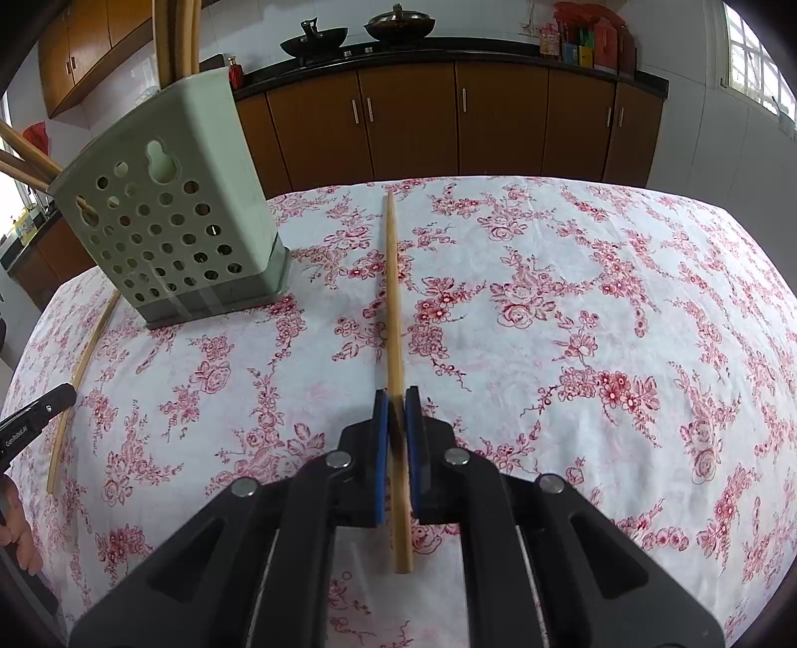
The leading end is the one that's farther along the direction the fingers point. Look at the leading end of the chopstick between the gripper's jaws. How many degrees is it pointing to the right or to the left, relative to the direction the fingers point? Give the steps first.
Ends: upper (389, 191); lower (403, 573)
Axis, lower to upper (right, down, forward): x=-0.04, y=-0.77, z=0.63
Fingers: x=-0.01, y=-0.25, z=0.97
Result: Left by 2 degrees.
